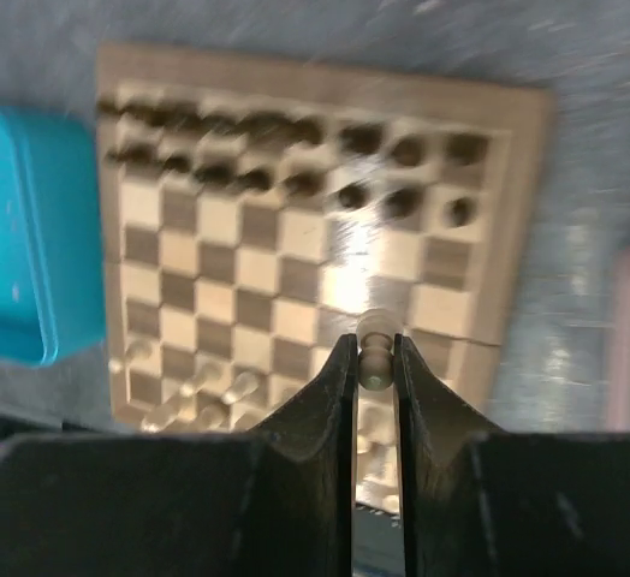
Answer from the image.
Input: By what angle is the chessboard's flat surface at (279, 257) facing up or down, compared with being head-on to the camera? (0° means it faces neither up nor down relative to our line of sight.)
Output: down by 13 degrees
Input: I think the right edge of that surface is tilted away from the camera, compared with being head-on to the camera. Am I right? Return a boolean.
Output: false
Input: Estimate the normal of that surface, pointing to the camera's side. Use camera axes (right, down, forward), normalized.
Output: x=-0.40, y=0.26, z=-0.88
